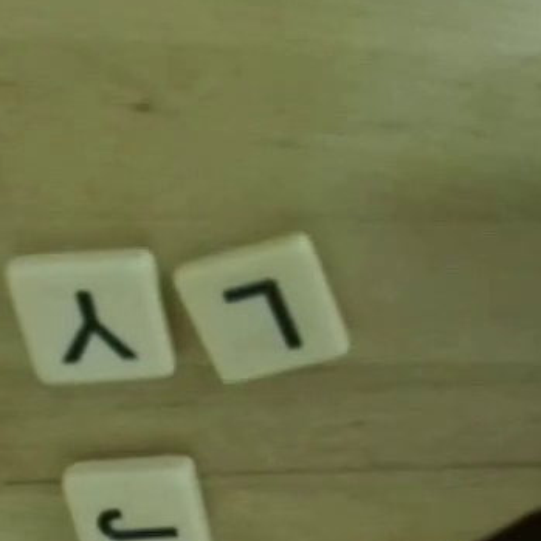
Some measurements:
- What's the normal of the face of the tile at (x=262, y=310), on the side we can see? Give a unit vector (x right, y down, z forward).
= [-0.09, 0.45, -0.89]
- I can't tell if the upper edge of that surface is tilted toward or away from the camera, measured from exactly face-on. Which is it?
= toward
